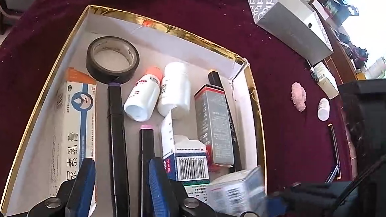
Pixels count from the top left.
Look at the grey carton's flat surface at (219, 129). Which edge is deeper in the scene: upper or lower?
upper
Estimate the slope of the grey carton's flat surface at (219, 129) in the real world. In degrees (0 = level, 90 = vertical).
3°
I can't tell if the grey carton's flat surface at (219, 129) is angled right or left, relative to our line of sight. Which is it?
right
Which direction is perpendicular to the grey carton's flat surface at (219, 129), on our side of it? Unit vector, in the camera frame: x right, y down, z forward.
[0.47, -0.43, -0.77]
